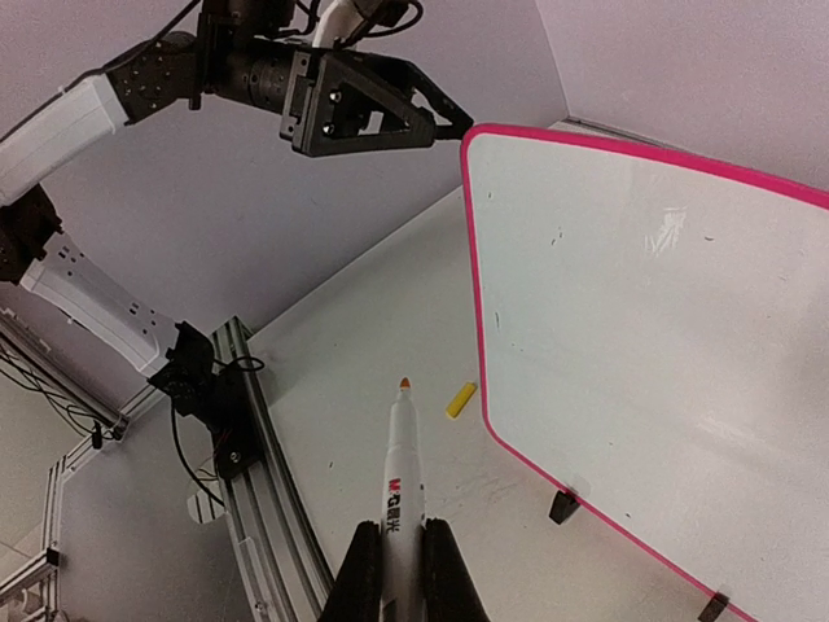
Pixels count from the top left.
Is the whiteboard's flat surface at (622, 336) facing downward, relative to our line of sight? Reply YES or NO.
YES

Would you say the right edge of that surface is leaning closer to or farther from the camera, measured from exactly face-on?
closer to the camera

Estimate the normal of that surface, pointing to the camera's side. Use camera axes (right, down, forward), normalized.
[-0.77, 0.43, -0.47]

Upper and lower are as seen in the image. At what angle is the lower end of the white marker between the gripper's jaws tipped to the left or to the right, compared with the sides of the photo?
2° to the left

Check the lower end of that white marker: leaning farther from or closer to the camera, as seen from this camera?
closer to the camera

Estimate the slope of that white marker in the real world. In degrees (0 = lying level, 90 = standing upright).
18°

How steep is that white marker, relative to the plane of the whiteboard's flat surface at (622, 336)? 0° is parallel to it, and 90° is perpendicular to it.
38°

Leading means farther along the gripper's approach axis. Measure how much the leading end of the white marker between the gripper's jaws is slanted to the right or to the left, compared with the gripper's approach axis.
2° to the right

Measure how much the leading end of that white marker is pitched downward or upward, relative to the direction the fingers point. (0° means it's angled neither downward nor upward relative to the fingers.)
0°

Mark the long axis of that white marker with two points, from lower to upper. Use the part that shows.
(399, 621) and (408, 379)

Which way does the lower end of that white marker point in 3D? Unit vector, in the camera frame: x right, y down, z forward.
[-0.01, 0.44, -0.90]

